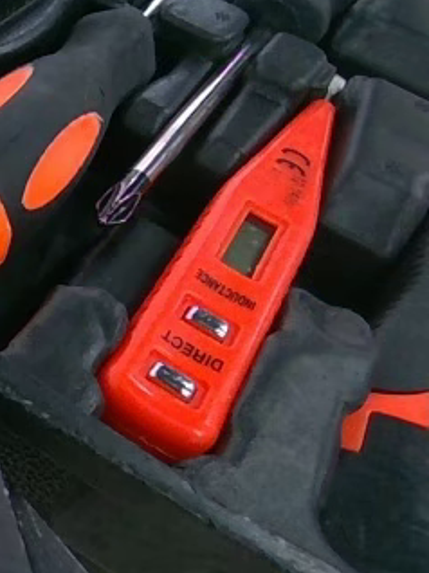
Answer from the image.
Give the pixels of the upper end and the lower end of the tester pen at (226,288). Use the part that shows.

(324,99) and (142,449)

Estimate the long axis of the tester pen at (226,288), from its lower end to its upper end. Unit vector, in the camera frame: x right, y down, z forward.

x=0.26, y=-0.57, z=0.78

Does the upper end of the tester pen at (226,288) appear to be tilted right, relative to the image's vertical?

Yes.

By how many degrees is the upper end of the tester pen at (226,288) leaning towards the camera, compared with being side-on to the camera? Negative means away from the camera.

-55

